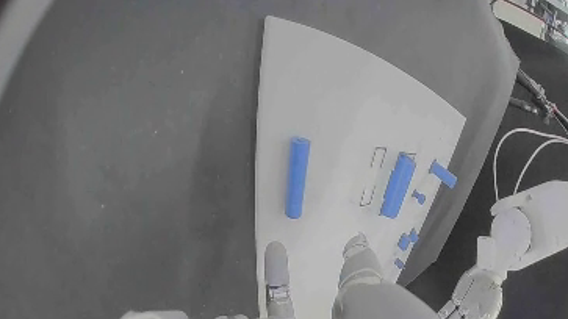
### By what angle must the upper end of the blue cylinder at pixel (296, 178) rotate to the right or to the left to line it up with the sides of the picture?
turn it 6° left

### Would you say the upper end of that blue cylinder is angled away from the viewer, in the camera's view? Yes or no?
no

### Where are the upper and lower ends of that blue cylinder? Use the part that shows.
(301, 137) and (292, 218)

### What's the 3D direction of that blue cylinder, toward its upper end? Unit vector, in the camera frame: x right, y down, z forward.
[0.09, -0.92, -0.38]

